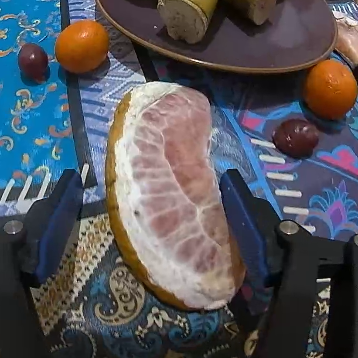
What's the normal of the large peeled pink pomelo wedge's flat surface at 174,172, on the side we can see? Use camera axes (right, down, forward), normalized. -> x=0.35, y=-0.33, z=-0.87
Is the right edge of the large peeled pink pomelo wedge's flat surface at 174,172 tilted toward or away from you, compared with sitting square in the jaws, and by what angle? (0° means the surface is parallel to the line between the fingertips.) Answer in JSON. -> {"direction": "away", "degrees": 15}
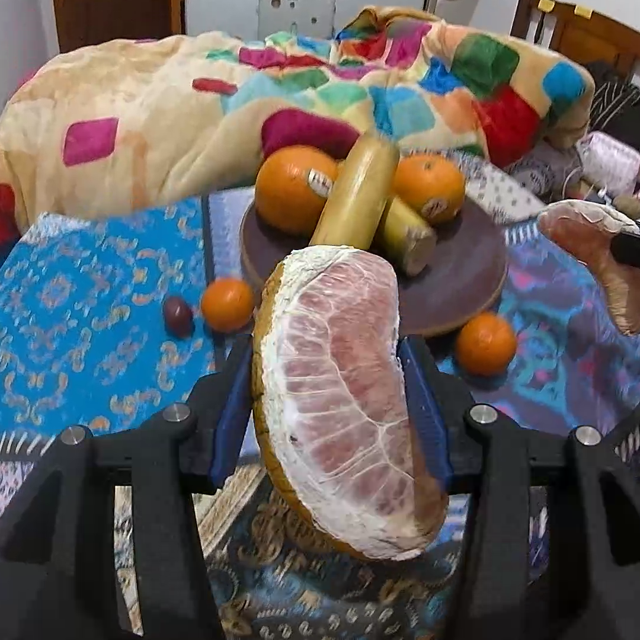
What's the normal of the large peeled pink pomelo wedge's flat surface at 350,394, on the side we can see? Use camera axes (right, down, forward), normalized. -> x=0.33, y=-0.46, z=-0.82
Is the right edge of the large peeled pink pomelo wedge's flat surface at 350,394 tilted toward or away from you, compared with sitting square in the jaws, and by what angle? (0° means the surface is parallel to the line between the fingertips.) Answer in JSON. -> {"direction": "away", "degrees": 20}
